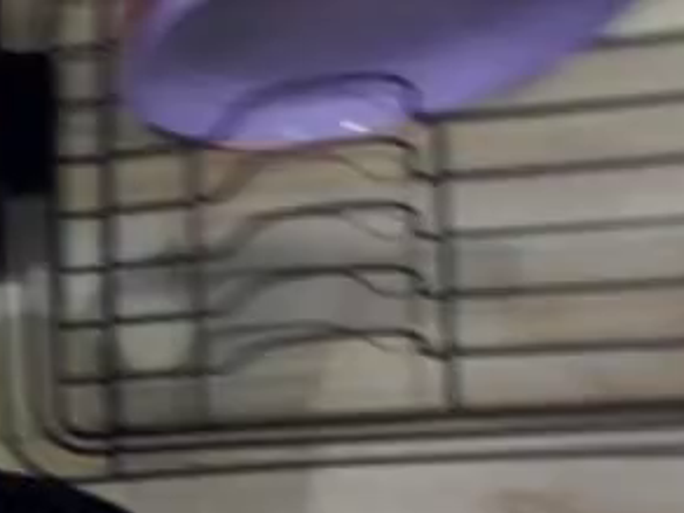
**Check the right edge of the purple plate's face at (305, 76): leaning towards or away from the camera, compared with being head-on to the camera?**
away

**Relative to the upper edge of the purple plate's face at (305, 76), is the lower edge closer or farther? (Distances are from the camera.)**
farther

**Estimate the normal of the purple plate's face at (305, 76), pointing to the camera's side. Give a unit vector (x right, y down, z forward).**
[0.19, 0.87, -0.46]

